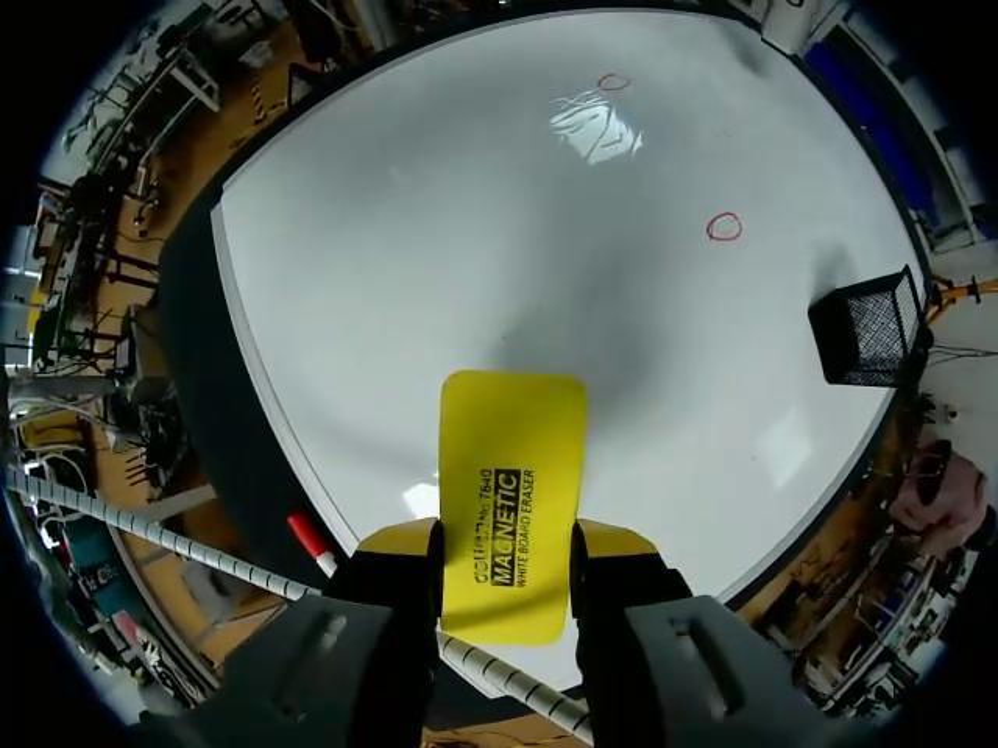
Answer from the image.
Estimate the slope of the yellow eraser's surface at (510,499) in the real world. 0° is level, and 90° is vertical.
8°.
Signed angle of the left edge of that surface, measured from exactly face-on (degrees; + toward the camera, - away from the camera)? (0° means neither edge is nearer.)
-2
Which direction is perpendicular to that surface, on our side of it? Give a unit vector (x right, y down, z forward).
(-0.07, -0.16, -0.99)
